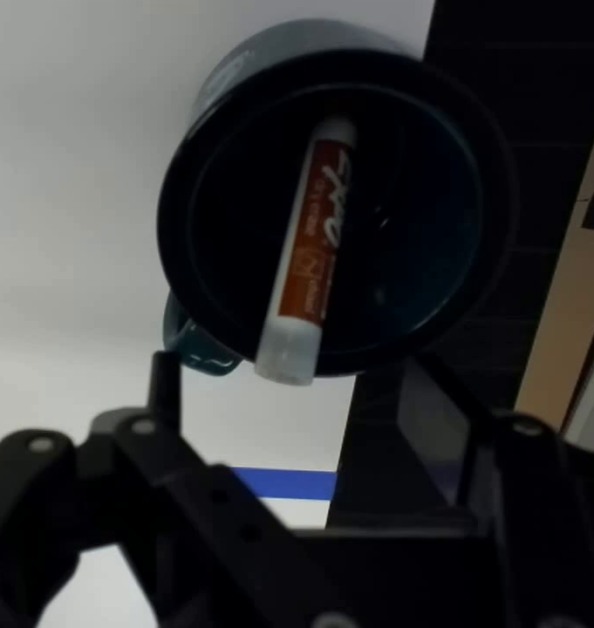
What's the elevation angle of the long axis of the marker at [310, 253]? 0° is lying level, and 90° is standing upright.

46 deg

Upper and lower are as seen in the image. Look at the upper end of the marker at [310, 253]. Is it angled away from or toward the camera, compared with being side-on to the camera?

Away

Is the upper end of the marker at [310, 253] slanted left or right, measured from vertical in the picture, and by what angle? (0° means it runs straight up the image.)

Right by 12 deg

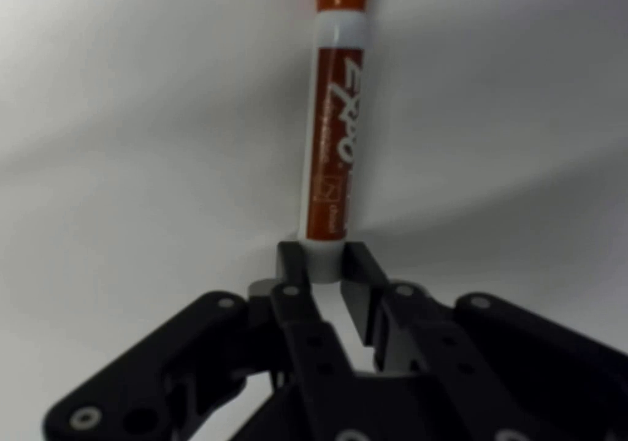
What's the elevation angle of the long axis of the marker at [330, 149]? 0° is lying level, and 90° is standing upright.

6 deg

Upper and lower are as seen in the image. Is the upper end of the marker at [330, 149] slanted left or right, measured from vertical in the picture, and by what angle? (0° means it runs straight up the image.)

Right by 5 deg

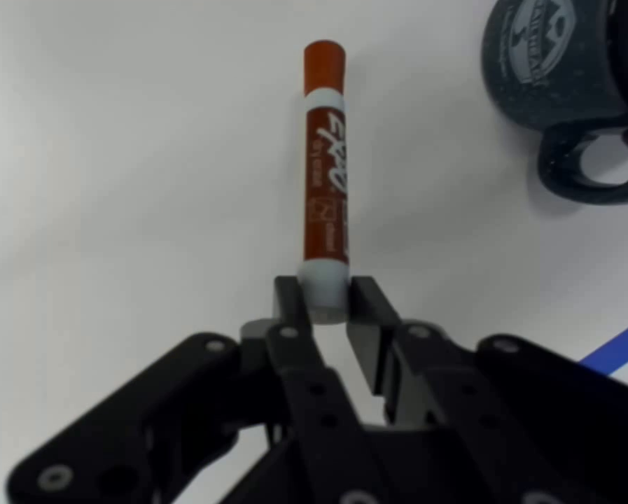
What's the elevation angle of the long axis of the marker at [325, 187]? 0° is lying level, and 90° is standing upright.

34 deg

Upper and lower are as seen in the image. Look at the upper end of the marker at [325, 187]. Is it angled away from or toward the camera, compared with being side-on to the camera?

Away

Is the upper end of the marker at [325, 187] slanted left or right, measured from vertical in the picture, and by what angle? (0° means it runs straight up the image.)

0 deg

